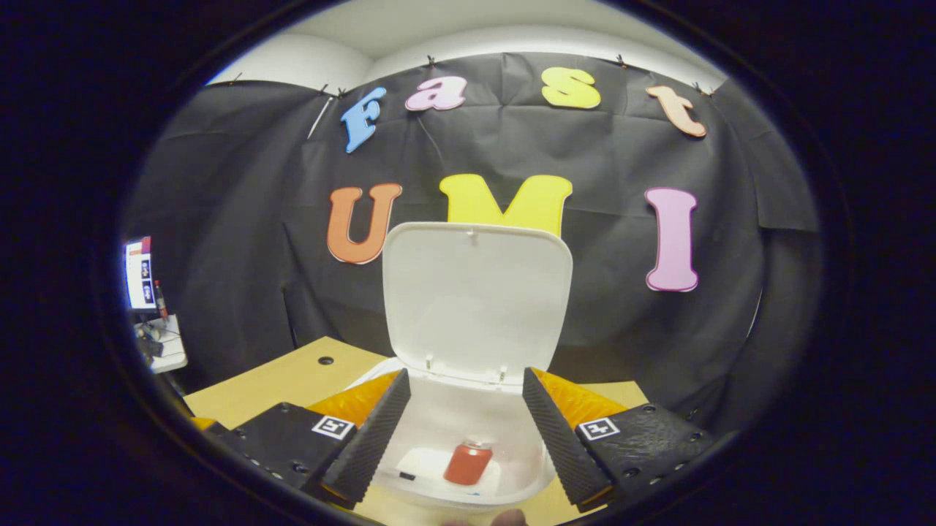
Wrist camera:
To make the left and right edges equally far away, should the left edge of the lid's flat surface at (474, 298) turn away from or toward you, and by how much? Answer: turn it 12 degrees toward me
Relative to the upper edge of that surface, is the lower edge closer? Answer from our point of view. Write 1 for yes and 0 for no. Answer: 0
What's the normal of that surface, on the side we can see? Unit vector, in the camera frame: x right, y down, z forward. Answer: x=-0.23, y=0.14, z=-0.96
